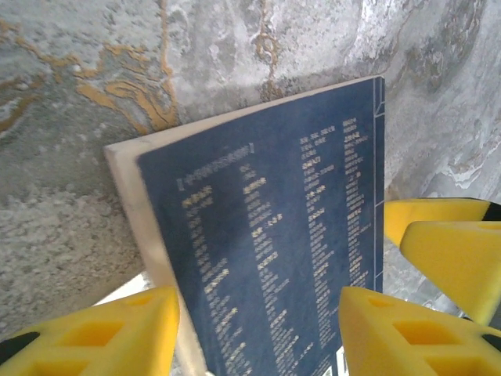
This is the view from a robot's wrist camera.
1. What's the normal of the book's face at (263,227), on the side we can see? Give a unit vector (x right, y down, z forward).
x=0.66, y=0.18, z=-0.73
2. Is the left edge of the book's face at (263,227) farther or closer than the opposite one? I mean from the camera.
Closer.
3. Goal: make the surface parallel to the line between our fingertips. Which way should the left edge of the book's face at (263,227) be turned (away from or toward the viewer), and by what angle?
Turn it away from the viewer by 43°.
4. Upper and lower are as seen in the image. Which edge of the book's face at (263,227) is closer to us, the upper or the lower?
The upper edge.
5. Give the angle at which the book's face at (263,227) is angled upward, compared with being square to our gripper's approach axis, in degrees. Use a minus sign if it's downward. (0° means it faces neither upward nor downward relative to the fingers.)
11
